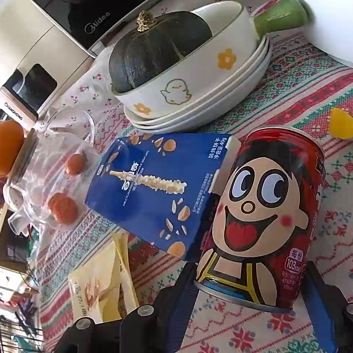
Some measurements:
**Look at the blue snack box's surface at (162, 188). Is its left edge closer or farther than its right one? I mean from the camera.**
Farther

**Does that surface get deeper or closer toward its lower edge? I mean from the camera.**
Closer

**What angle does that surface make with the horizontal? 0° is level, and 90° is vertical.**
2°

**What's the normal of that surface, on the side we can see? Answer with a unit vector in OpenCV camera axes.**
[-0.63, -0.42, -0.66]

